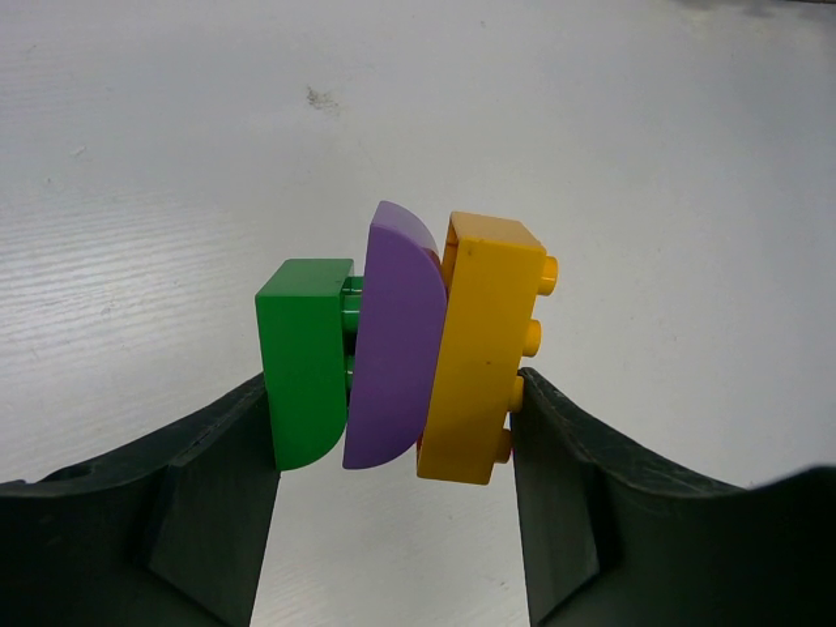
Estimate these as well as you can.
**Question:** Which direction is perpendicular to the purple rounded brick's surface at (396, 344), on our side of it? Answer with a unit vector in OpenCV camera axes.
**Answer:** x=0.01, y=0.34, z=-0.94

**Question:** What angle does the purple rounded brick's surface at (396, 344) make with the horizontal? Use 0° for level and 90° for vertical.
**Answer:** 34°.

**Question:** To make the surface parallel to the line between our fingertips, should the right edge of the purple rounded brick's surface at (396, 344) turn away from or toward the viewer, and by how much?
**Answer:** 0°.

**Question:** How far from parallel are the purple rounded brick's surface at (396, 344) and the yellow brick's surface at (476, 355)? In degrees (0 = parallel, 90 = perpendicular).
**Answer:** 1°.

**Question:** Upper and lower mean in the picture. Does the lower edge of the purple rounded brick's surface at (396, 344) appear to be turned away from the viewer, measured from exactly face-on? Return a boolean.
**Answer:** True

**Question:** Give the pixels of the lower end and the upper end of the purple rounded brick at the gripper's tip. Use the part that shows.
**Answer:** (382, 472) and (412, 204)

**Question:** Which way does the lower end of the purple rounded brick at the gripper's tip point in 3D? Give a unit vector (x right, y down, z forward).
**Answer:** x=-0.12, y=0.94, z=0.32

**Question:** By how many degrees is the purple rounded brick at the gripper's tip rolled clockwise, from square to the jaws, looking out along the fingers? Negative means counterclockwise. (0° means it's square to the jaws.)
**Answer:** 7

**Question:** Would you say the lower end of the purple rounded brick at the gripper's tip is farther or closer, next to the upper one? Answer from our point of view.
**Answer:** Farther.

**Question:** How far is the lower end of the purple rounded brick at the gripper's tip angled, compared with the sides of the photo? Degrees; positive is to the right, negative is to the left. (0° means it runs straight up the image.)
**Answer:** -6

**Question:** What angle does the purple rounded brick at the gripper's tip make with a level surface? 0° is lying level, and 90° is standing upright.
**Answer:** 28°.

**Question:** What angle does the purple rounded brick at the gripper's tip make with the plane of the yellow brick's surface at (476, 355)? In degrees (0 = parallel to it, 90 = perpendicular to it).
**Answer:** 1°.

